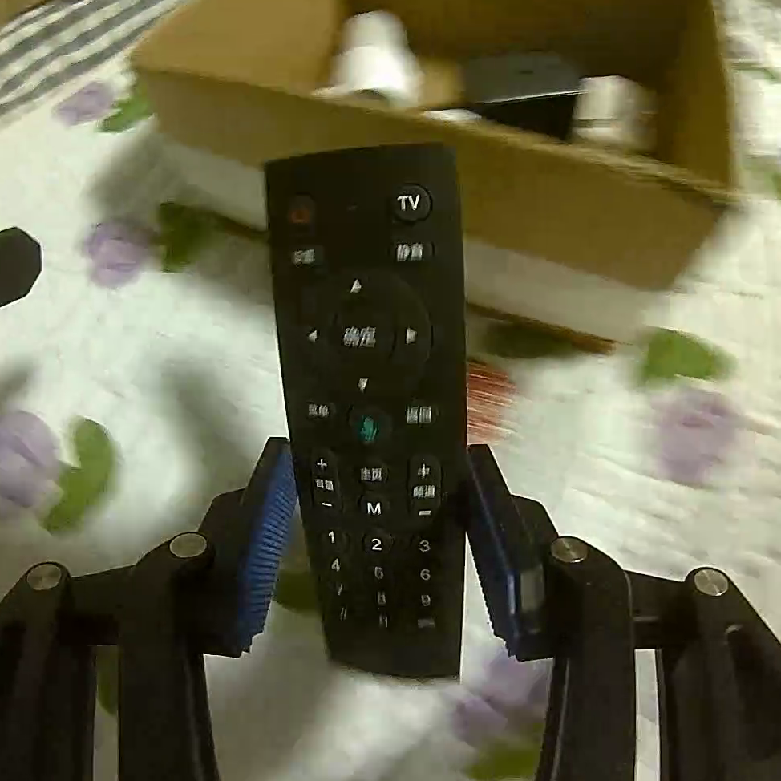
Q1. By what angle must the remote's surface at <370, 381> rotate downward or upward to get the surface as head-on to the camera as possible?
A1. Turn it 17° up.

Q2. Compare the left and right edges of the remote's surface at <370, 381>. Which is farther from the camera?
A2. Left.

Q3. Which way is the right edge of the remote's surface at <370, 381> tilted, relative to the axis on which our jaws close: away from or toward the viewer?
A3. Toward.

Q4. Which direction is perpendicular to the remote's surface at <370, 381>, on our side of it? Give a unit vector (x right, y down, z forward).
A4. [-0.12, 0.30, -0.95]

